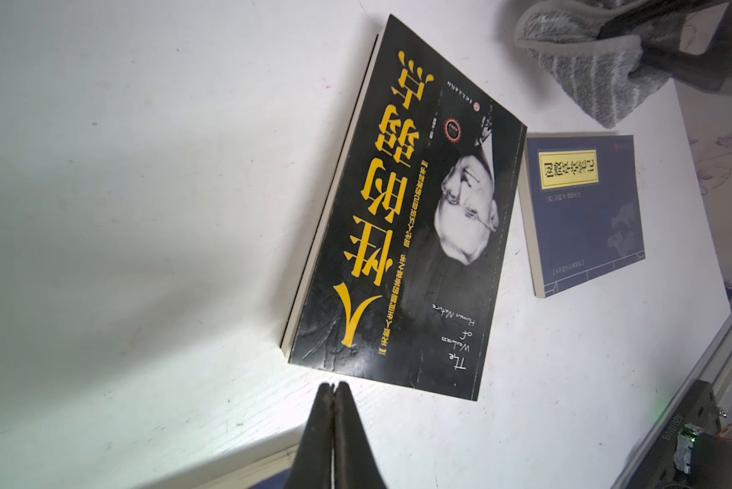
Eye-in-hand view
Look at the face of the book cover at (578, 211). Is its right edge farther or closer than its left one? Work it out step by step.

Normal (right, down, forward): (0.48, -0.03, -0.88)
Result: farther

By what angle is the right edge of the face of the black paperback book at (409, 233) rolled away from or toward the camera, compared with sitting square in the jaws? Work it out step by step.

Normal (right, down, forward): (0.50, -0.04, -0.86)
Line between the fingertips: (0.99, -0.01, 0.10)
Result: 24 degrees away from the camera

